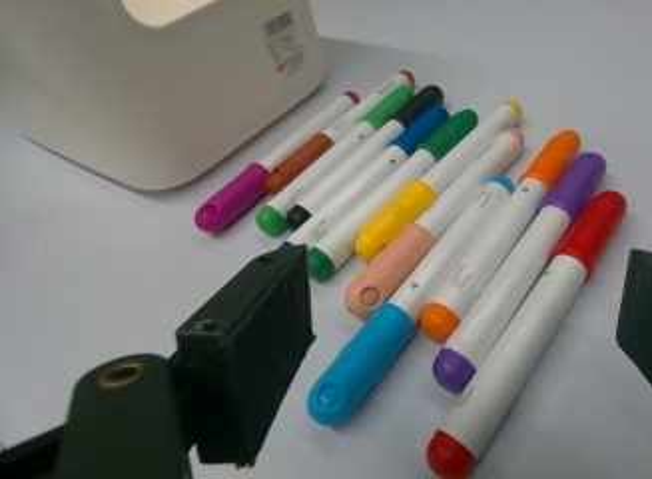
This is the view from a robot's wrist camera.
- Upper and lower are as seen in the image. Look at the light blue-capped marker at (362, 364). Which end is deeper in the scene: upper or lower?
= upper
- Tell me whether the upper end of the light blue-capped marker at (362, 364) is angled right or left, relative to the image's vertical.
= right
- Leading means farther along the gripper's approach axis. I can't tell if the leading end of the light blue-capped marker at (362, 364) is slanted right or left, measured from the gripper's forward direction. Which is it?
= right
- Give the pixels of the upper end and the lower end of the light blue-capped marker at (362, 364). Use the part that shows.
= (404, 310) and (316, 422)
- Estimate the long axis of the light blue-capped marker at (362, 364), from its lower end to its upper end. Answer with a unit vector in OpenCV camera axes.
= [0.66, -0.65, 0.39]
